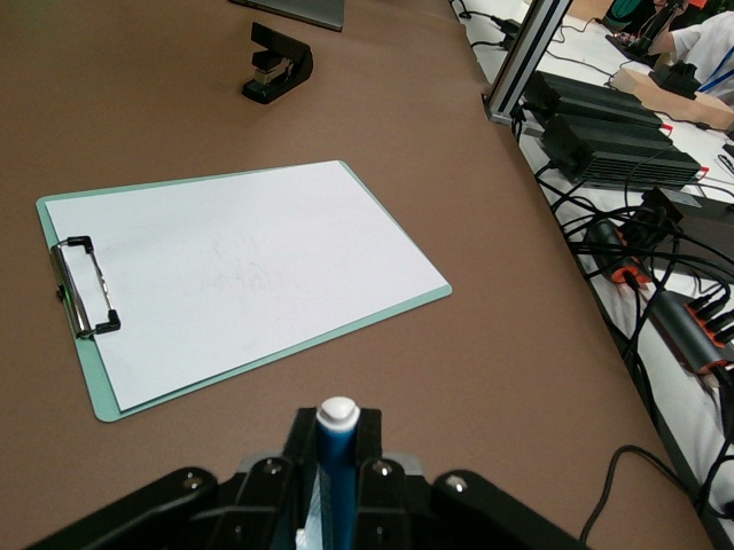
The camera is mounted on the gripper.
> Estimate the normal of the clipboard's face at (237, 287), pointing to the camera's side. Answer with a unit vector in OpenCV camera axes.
(0.27, -0.67, -0.69)
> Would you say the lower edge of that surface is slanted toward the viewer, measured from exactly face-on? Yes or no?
Yes
